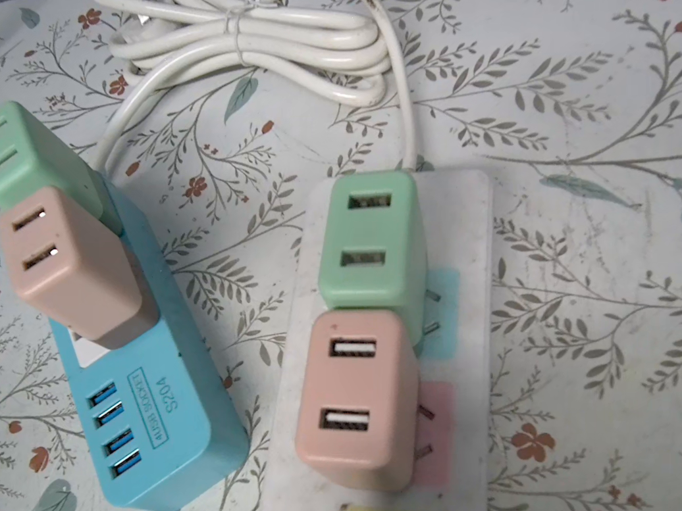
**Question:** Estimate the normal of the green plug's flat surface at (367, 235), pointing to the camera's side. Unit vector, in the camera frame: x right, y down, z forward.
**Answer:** [-0.13, -0.53, -0.83]

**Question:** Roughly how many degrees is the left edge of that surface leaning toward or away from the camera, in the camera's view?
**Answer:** 6° away.

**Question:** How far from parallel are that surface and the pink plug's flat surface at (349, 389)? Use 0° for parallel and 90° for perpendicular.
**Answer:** 2°.

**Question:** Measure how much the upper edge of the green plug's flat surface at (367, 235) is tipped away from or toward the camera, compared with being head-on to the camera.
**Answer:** 35° away.

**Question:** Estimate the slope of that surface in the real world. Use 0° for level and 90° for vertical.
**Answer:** 7°.

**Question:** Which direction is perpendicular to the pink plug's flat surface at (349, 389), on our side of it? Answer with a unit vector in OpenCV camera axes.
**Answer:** [-0.16, -0.53, -0.83]

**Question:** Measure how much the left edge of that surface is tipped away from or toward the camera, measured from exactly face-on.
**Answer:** 9° away.

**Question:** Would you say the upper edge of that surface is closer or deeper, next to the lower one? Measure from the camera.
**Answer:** Deeper.

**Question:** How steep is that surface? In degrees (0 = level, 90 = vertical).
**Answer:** 6°.

